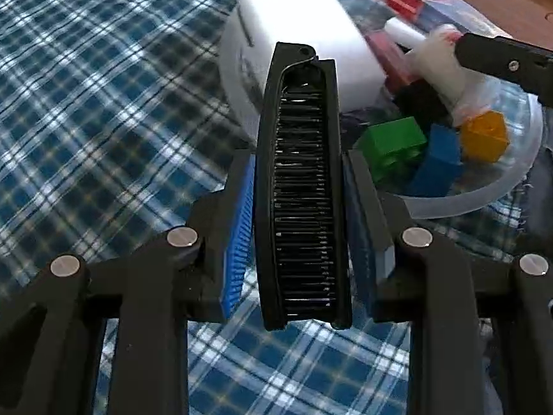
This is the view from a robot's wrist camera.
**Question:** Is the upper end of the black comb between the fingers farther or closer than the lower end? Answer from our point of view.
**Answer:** Farther

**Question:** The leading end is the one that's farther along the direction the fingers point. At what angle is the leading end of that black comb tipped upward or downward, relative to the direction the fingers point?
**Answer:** 32° up

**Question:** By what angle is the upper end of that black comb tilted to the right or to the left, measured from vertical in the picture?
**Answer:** 0°

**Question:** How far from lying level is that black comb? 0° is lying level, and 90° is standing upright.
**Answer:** 4°

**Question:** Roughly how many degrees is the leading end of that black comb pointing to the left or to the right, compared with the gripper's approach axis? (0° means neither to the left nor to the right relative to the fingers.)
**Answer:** 0°

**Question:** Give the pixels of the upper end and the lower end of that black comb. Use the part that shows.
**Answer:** 299,41 and 301,330

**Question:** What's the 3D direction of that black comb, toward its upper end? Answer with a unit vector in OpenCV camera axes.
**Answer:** x=0.03, y=-0.93, z=0.35

